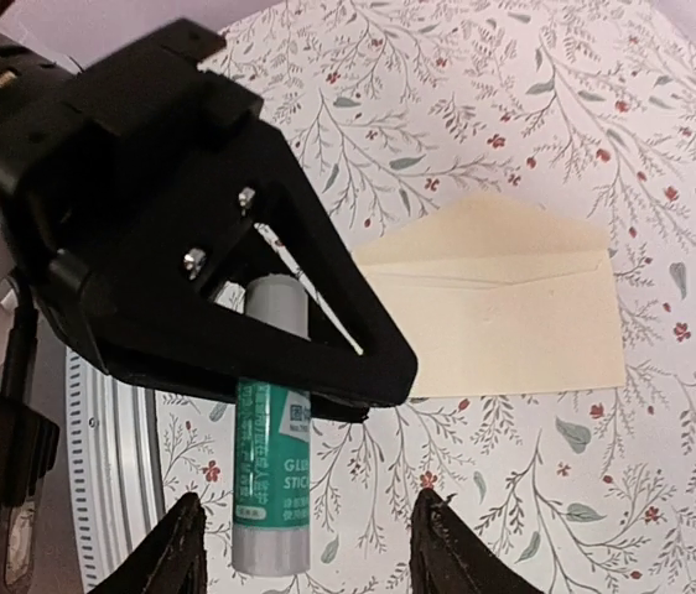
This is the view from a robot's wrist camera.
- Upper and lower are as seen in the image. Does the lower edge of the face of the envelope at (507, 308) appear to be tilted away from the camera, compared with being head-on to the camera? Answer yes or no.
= No.
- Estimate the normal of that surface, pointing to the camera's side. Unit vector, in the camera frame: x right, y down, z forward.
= [-0.24, -0.31, -0.92]
